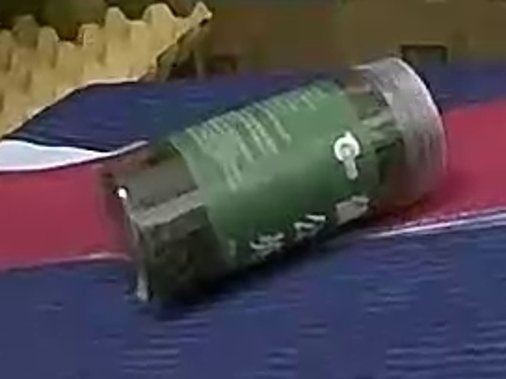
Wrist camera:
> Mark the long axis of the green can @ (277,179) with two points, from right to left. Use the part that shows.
(438,110) and (119,250)
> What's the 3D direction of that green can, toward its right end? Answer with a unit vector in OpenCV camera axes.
x=0.87, y=-0.37, z=0.31
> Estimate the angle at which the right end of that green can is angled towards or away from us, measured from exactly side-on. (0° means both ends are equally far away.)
20° away from us
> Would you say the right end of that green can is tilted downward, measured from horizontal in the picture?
nope
